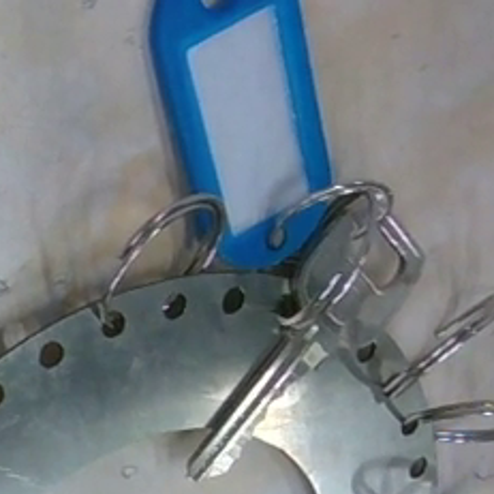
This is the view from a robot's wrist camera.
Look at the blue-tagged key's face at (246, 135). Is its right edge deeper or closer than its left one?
Deeper
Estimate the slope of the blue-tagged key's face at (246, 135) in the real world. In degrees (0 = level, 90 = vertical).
2 degrees
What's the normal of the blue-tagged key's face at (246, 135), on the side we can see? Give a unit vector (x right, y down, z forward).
[0.66, 0.18, -0.73]
